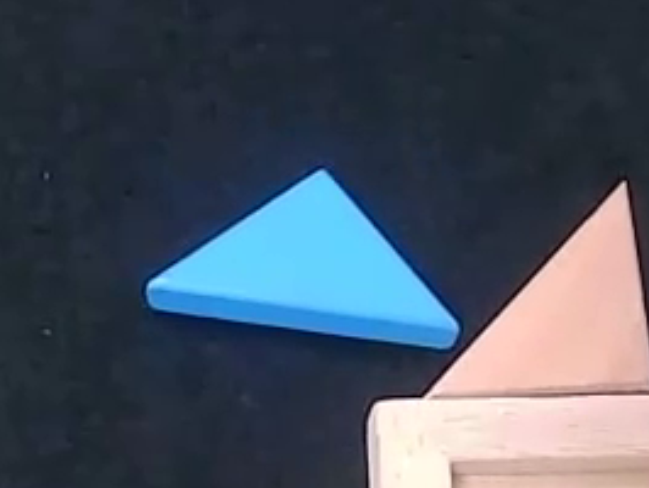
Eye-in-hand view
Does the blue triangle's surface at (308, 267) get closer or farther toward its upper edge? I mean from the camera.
farther
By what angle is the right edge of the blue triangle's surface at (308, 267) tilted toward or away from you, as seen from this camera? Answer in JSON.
{"direction": "away", "degrees": 4}
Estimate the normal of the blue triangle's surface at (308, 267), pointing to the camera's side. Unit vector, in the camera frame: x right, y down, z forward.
(0.07, -0.46, -0.88)
